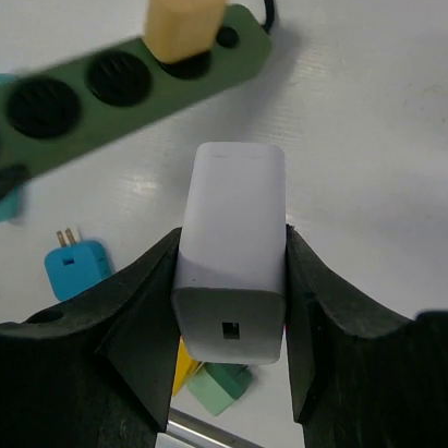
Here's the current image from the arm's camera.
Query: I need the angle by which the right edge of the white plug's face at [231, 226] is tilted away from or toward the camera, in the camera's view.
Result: 3 deg toward
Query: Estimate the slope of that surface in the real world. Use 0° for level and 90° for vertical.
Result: 53 deg
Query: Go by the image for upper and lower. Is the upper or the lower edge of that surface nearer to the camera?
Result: Lower
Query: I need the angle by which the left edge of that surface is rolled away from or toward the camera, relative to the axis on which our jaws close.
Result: 0 deg
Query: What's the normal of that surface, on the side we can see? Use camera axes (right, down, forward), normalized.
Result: [-0.05, -0.57, -0.82]
